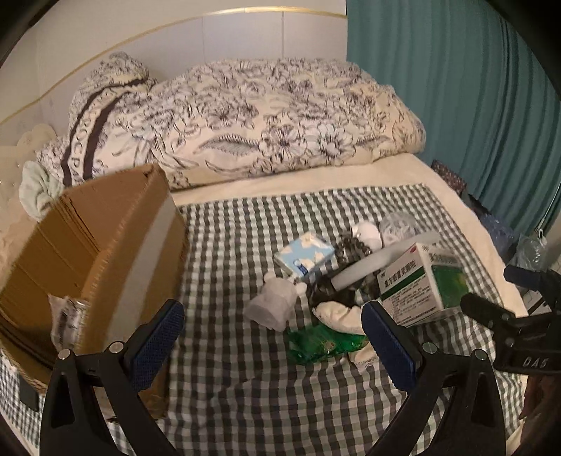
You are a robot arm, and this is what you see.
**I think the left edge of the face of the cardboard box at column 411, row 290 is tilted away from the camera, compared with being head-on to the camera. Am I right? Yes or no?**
yes

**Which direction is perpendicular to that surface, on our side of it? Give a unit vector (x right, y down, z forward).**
[-0.96, -0.12, -0.26]

